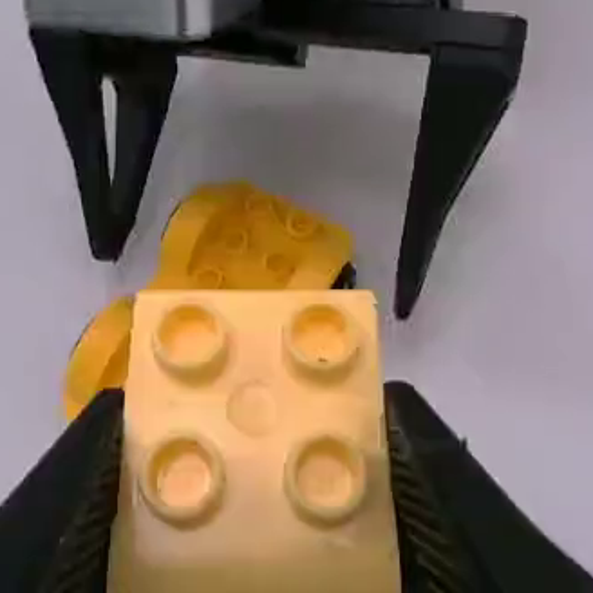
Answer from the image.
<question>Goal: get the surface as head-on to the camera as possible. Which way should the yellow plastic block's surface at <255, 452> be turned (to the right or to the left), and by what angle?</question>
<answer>turn it left by 1 degree</answer>
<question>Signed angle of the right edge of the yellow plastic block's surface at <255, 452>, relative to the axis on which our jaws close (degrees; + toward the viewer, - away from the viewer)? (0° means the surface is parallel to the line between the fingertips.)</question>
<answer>-2</answer>
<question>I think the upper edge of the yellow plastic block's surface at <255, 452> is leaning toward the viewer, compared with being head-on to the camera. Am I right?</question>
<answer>no</answer>
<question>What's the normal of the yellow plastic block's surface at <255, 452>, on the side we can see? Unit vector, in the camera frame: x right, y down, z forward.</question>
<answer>[0.07, -0.39, -0.92]</answer>
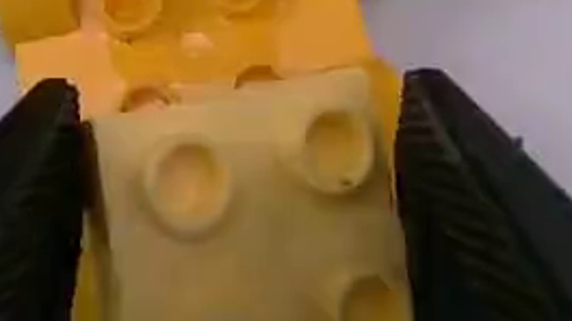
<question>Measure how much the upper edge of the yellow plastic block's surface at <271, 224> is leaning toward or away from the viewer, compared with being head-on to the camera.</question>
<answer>toward by 6 degrees</answer>
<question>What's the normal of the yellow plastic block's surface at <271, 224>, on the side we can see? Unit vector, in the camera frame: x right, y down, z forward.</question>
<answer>[0.21, 0.05, -0.98]</answer>
